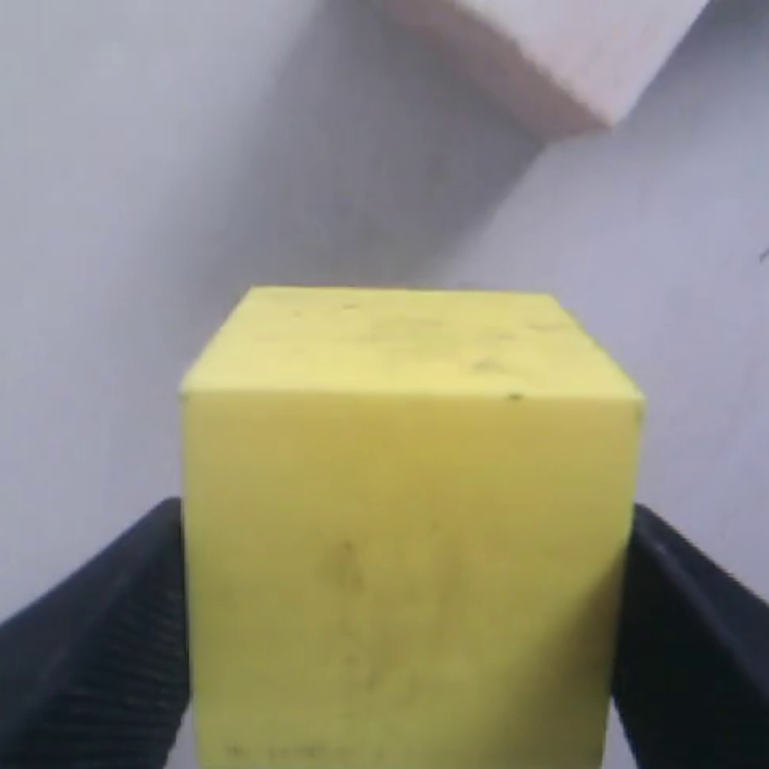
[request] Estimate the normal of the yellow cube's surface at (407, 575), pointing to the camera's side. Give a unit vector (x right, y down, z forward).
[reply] x=0.03, y=0.28, z=-0.96
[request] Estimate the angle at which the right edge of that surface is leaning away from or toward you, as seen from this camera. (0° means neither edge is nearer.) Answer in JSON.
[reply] {"direction": "away", "degrees": 4}
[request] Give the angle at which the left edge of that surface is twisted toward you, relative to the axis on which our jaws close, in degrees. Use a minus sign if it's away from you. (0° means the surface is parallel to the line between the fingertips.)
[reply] 3
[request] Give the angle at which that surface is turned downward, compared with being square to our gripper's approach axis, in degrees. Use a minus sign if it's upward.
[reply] -7
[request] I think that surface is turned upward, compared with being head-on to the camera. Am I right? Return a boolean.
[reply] false
